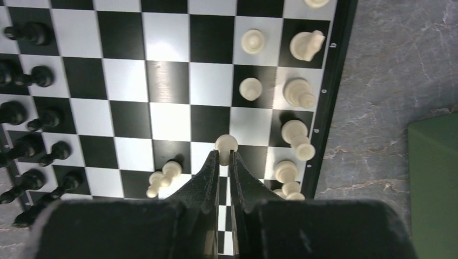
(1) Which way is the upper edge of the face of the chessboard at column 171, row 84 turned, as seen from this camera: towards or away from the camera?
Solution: towards
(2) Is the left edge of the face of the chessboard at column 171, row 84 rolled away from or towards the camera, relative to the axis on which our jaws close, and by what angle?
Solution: away by 3 degrees
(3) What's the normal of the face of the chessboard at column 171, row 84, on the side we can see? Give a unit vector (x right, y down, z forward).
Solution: [-0.05, 0.37, -0.93]
